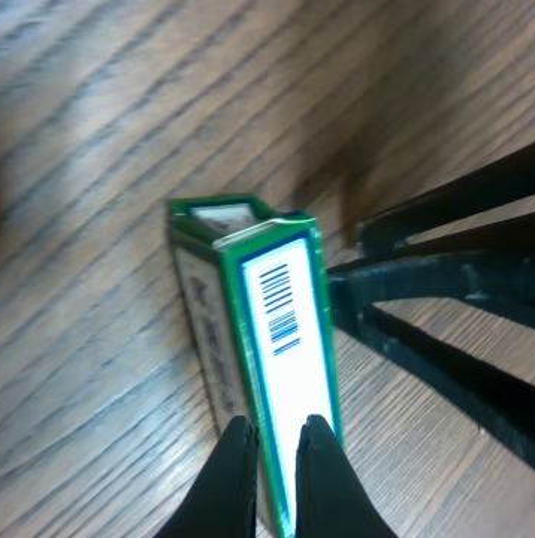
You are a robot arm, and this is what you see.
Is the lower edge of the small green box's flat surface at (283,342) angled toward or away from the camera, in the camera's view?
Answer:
away
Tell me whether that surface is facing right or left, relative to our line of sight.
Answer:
right
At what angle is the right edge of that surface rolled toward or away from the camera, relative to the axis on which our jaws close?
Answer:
away by 32°
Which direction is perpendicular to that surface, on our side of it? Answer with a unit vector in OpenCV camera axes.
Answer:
[0.52, 0.22, -0.82]
